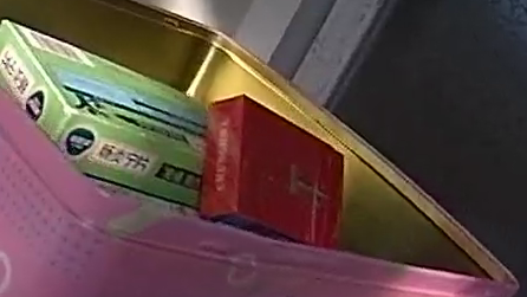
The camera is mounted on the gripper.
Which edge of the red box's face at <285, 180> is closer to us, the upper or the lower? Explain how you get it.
Normal (right, down, forward): (0.78, -0.18, -0.61)
Result: Lower.
